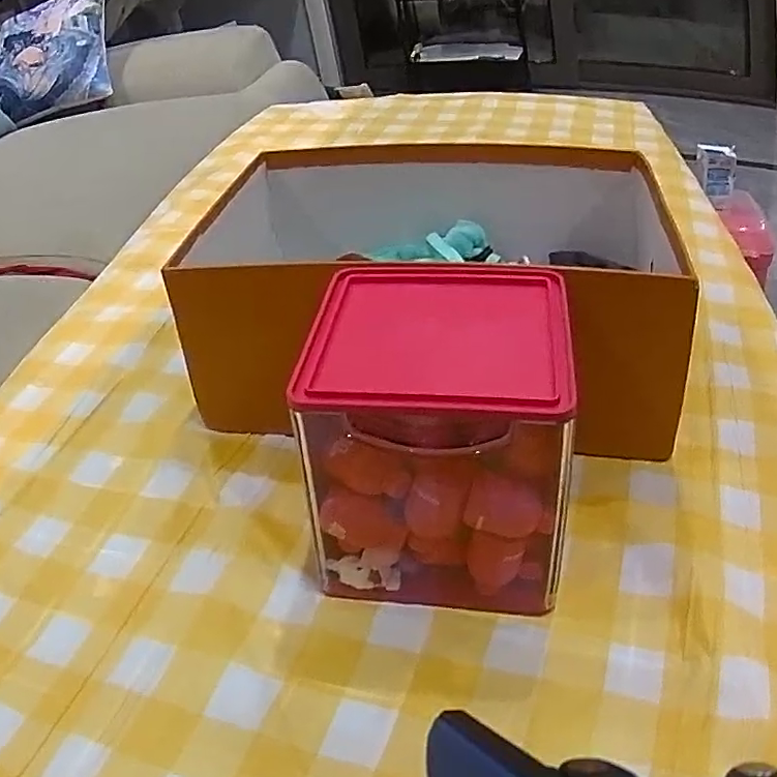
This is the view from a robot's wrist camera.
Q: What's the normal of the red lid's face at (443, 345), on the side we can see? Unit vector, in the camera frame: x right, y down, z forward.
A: (-0.08, -0.82, -0.57)
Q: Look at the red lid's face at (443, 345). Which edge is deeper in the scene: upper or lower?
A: upper
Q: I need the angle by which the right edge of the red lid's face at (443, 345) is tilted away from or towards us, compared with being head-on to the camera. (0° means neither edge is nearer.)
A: 5° towards
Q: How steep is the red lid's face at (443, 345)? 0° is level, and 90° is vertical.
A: 1°
